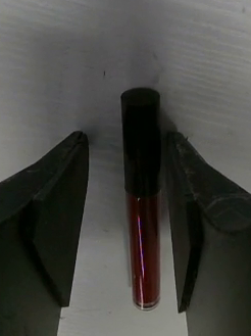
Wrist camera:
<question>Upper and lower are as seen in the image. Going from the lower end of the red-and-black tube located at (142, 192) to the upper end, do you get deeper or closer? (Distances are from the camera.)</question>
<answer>Closer</answer>
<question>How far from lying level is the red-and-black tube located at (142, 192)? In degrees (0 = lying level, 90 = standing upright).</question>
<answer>0°</answer>
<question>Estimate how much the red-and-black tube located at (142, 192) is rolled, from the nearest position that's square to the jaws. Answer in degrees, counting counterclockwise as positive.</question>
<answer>2</answer>
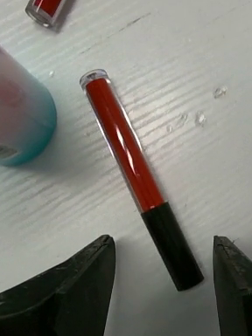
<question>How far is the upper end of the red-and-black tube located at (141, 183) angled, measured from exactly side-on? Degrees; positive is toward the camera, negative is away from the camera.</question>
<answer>-7</answer>
